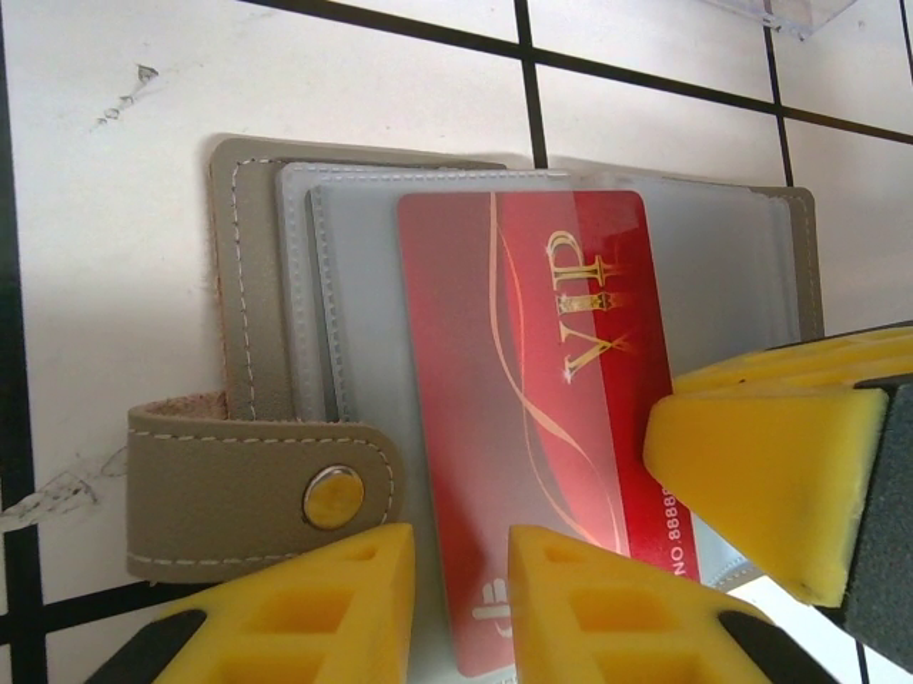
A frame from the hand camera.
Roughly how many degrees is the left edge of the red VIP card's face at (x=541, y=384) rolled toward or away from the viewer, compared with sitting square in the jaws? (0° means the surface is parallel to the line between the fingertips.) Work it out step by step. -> Normal (right, down, forward): x=0.34, y=-0.09, z=-0.93
Line between the fingertips: x=1.00, y=0.00, z=0.00
Result: toward by 20 degrees
